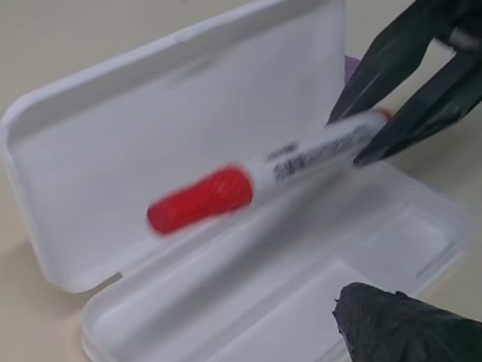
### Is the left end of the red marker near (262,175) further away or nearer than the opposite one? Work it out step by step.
Ends: left (150,224); right (391,120)
Axis, right to left (right, down, forward): [-0.74, 0.31, -0.60]
Result: Nearer

